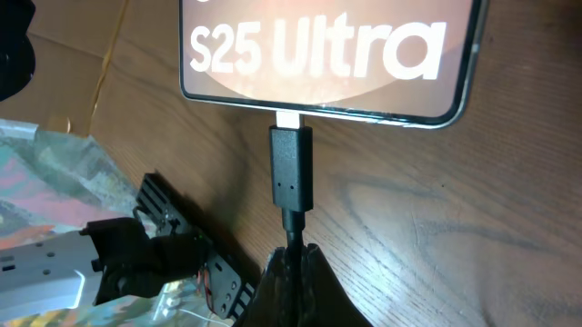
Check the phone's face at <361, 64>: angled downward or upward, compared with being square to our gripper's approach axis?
Upward.
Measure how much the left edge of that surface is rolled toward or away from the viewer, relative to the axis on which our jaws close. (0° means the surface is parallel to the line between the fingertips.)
26° away from the viewer.
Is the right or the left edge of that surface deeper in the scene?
The left edge.
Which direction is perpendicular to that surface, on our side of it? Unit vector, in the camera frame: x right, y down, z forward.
(-0.43, 0.20, -0.88)
